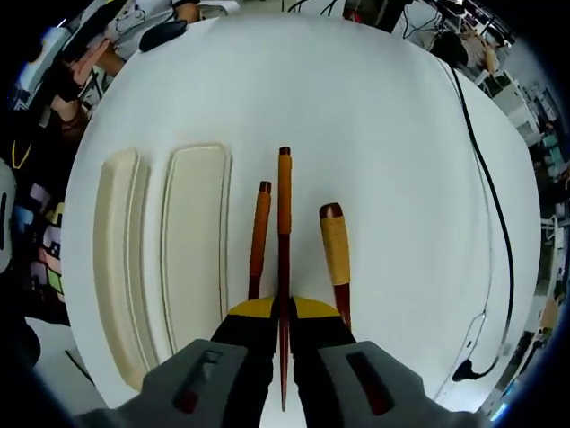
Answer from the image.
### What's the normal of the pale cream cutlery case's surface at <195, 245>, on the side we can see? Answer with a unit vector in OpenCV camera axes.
x=0.01, y=-0.14, z=-0.99

